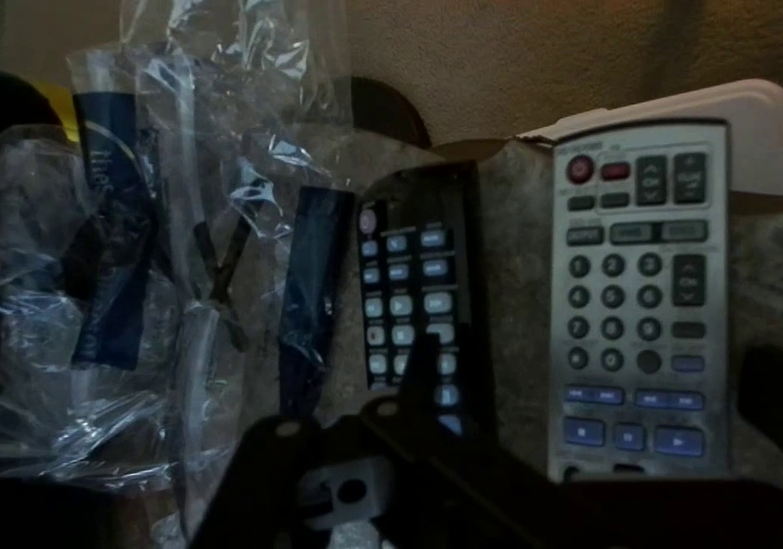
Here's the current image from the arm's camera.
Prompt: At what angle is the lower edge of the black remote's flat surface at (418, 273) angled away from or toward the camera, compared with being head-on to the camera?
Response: Toward the camera by 2°.

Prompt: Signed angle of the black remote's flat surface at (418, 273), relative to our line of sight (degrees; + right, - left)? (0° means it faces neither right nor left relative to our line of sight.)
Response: -31

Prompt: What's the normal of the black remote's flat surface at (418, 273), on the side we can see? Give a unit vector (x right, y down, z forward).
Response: x=-0.55, y=-0.02, z=-0.83

